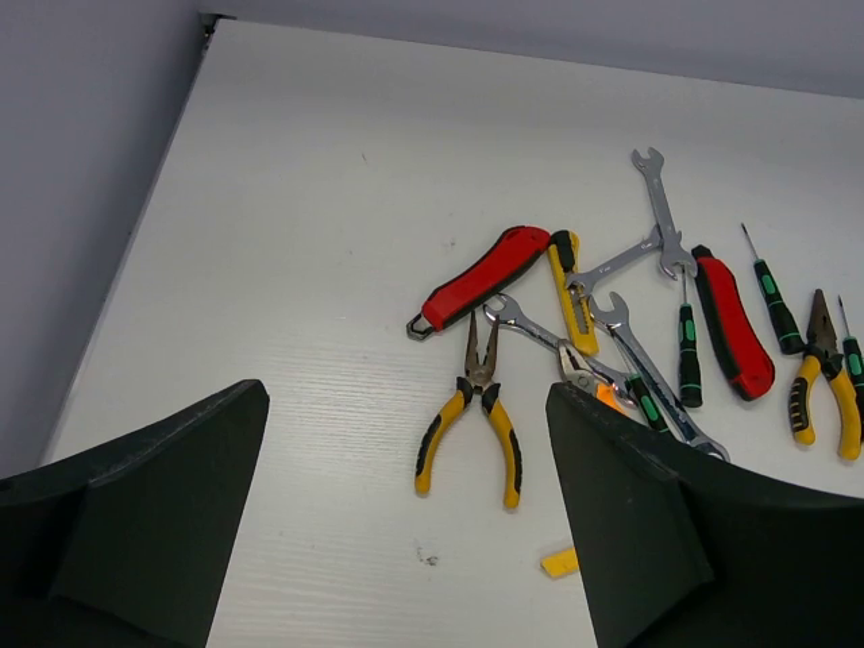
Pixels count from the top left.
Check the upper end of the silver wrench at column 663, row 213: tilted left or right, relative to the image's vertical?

Left

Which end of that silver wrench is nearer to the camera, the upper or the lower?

Lower

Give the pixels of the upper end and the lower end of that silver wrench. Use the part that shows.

column 644, row 146 and column 681, row 279

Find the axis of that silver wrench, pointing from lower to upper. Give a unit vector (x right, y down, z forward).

(0.01, -0.87, 0.50)

